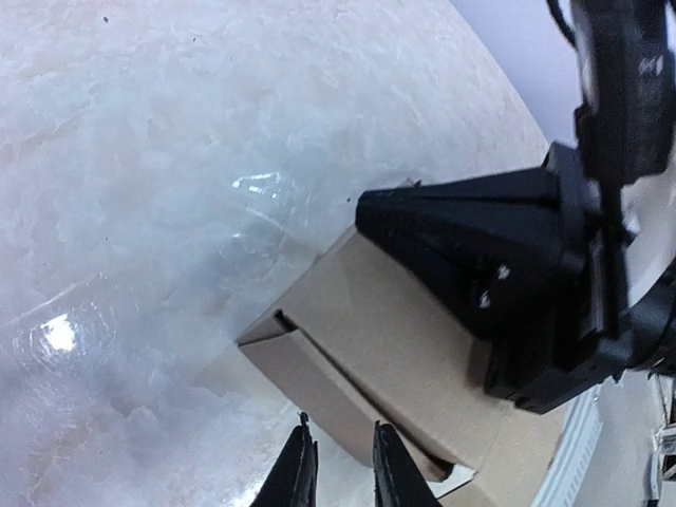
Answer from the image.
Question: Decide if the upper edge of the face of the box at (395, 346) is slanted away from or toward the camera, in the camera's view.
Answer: away from the camera

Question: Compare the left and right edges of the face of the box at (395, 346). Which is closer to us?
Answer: the left edge

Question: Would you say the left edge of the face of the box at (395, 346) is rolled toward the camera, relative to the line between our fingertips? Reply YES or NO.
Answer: YES

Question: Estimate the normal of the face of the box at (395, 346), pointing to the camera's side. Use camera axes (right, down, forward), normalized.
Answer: [0.30, -0.45, -0.84]

